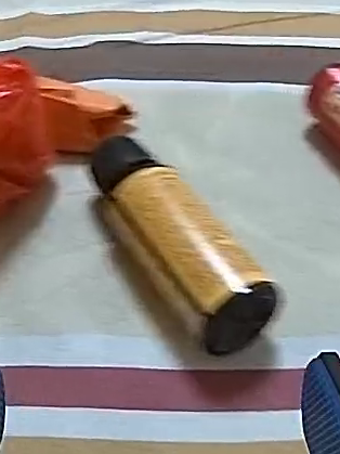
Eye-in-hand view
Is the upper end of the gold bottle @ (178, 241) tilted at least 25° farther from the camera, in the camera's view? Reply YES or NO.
YES

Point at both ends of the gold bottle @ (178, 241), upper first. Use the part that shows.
(94, 146) and (261, 335)

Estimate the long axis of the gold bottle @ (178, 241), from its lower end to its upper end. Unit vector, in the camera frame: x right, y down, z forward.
(-0.52, -0.58, 0.62)

